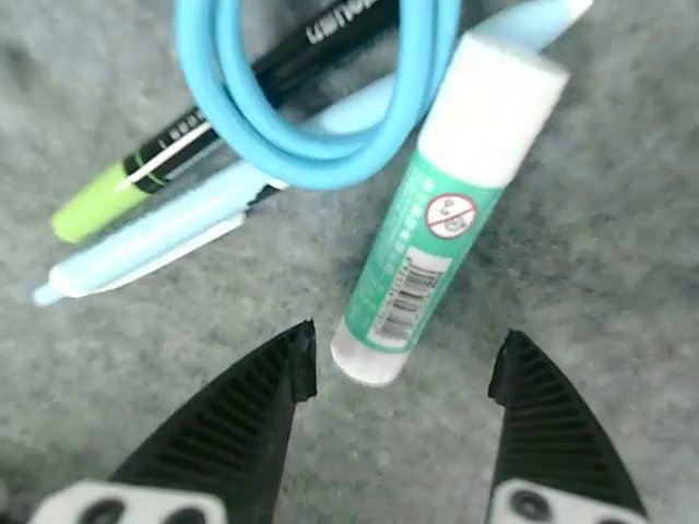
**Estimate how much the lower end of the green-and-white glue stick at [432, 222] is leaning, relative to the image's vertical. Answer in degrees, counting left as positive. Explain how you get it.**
Ends: lower [349, 376]; upper [526, 50]
Result: 29

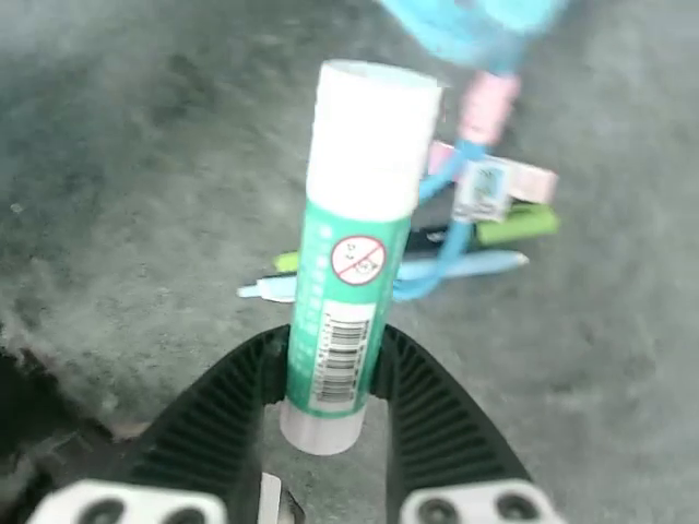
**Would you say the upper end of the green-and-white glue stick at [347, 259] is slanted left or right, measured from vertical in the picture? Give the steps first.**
Ends: upper [378, 64]; lower [317, 454]
Result: Right

